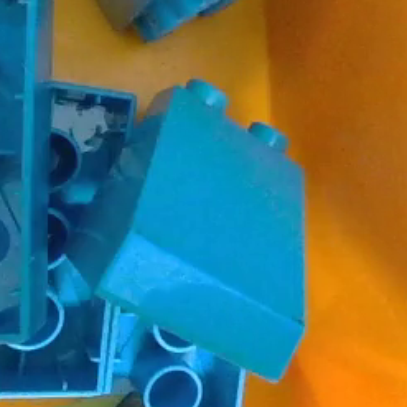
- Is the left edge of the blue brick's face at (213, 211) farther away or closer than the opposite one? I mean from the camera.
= closer
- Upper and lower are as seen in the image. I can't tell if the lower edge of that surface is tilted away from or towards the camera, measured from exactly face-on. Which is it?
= towards
